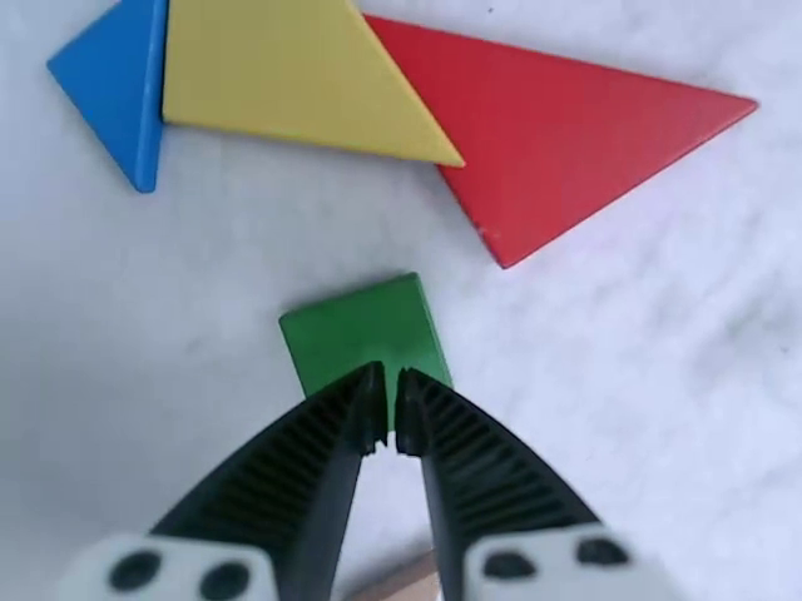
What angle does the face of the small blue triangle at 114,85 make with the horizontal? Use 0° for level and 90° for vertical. 5 deg
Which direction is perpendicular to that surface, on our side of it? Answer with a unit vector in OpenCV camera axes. (-0.07, 0.19, -0.98)
